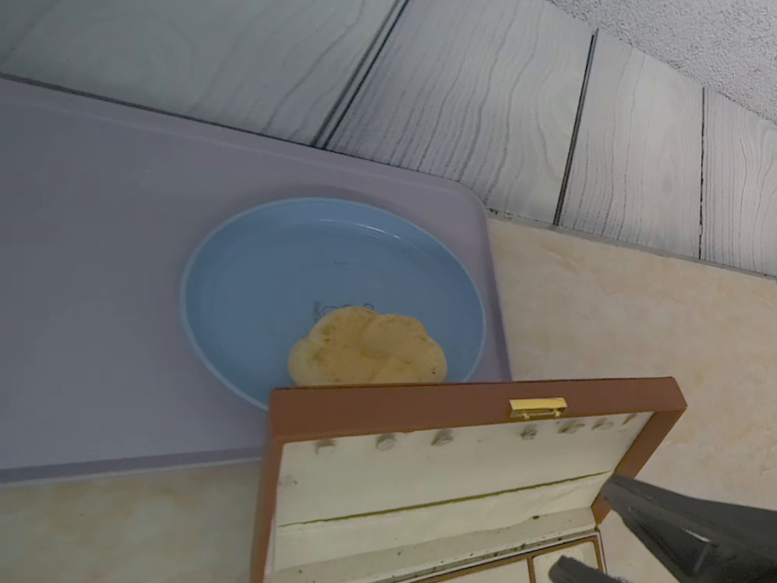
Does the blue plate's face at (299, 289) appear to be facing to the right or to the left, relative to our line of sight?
Right.
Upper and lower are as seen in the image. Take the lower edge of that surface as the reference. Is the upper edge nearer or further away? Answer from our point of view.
Further away.
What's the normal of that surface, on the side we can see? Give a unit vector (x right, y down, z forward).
(0.22, -0.43, -0.88)
